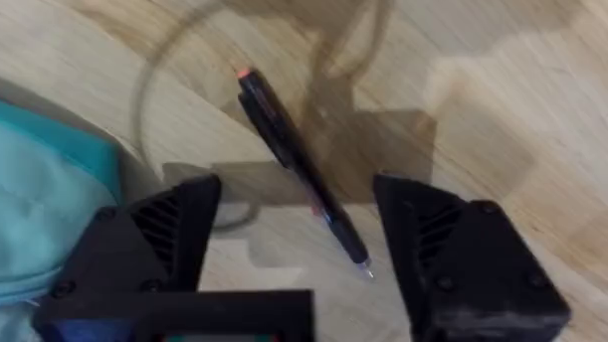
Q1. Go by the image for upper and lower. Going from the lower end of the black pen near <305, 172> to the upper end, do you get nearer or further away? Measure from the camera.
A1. nearer

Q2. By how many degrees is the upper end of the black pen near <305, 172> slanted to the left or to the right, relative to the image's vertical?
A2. left by 34°

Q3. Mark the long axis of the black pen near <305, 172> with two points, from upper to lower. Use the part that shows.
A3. <238, 73> and <374, 275>

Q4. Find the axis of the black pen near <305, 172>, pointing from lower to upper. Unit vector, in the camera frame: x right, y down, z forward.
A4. x=-0.52, y=-0.77, z=-0.38

